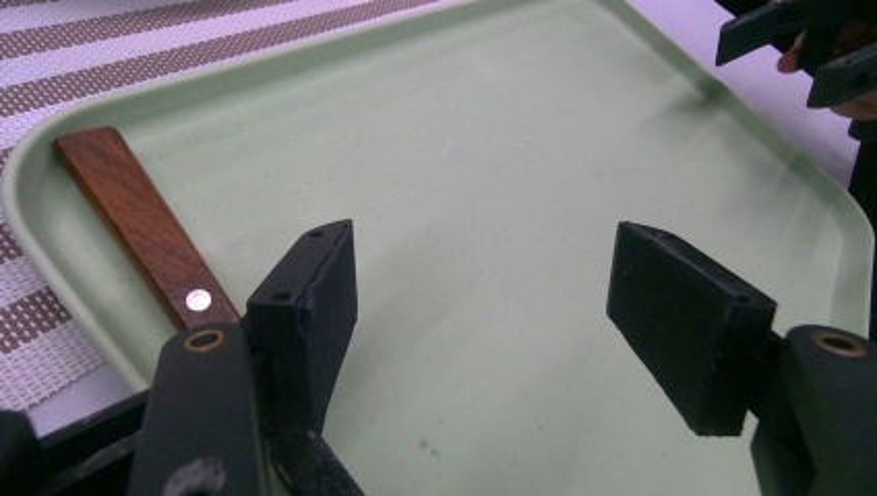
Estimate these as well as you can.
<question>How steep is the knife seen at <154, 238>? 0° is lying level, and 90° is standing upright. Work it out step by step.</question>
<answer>Ends: upper <80, 129>; lower <218, 332>
Axis, lower to upper (right, down, forward): x=-0.63, y=-0.75, z=0.18
Up: x=0.37, y=-0.50, z=-0.78
Result: 0°.</answer>
